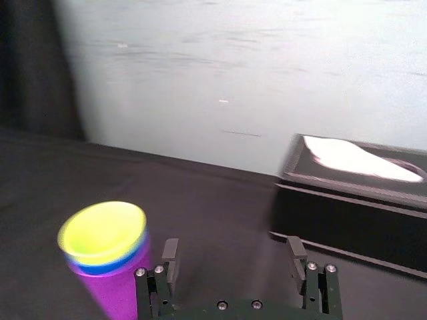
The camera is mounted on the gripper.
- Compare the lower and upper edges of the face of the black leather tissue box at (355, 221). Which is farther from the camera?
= the lower edge
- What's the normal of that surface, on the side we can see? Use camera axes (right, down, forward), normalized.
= [-0.42, 0.48, -0.77]
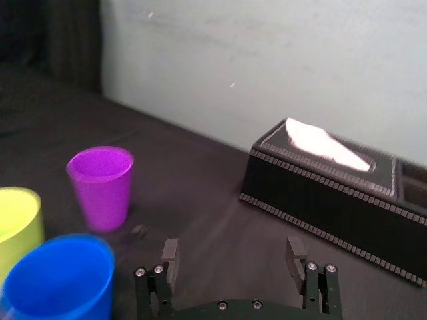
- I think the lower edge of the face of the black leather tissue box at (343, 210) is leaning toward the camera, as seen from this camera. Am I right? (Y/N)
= N
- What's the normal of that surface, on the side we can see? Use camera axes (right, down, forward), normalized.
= [-0.53, 0.40, -0.74]
